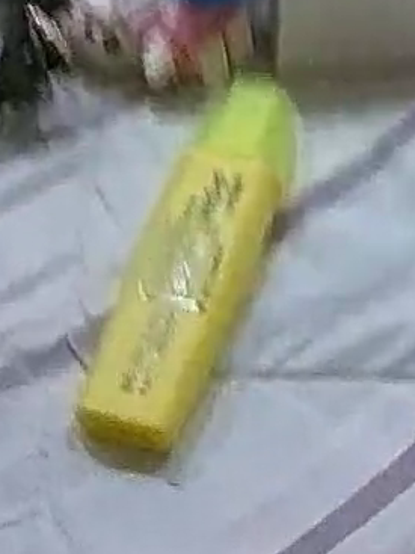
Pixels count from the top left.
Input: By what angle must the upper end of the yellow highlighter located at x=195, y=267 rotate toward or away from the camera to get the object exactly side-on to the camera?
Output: Turn it 34 degrees toward the camera.
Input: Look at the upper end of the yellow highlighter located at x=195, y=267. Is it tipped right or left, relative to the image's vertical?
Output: Right.
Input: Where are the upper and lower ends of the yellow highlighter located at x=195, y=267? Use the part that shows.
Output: x=275, y=82 and x=112, y=448
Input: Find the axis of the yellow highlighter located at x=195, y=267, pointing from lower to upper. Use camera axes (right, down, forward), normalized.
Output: [0.32, -0.78, 0.53]
